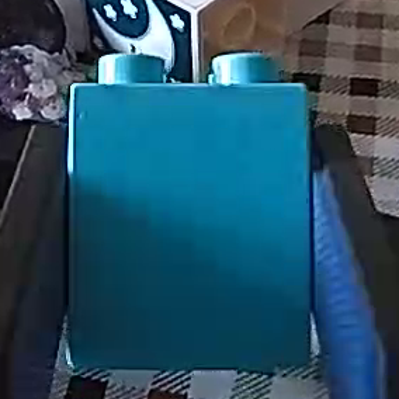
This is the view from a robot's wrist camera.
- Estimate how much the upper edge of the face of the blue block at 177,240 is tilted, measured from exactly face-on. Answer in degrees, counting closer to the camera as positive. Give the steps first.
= Normal (right, down, forward): x=-0.01, y=0.09, z=-1.00
Result: 8
